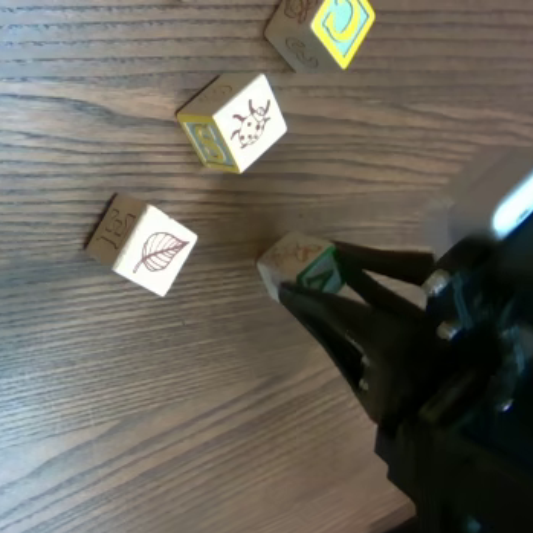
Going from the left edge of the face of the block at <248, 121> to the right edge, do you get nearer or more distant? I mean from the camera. more distant
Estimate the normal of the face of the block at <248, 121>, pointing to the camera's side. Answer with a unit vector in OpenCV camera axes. x=0.65, y=0.29, z=-0.71
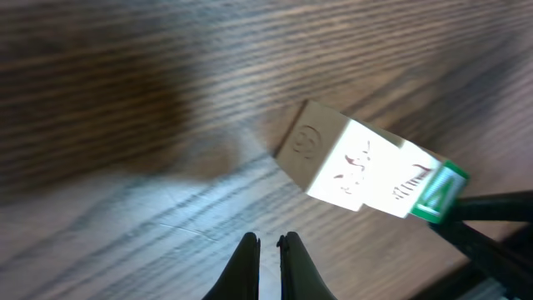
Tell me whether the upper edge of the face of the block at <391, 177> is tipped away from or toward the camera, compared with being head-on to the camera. toward
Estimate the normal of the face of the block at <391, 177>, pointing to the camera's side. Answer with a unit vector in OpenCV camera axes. x=0.37, y=0.39, z=-0.84
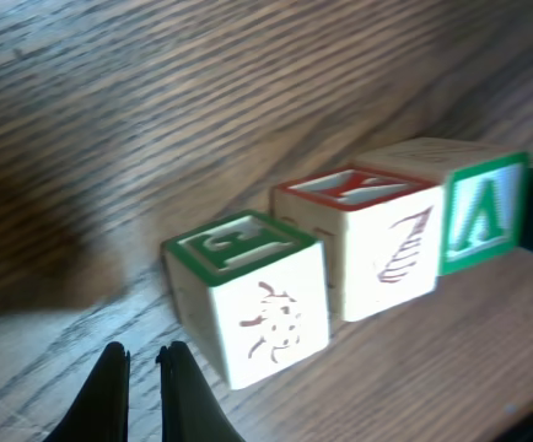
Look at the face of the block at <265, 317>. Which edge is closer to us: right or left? left
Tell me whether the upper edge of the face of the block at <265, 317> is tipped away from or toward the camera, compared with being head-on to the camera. toward
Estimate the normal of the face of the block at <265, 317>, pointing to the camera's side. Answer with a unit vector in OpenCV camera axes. x=0.55, y=0.27, z=-0.79
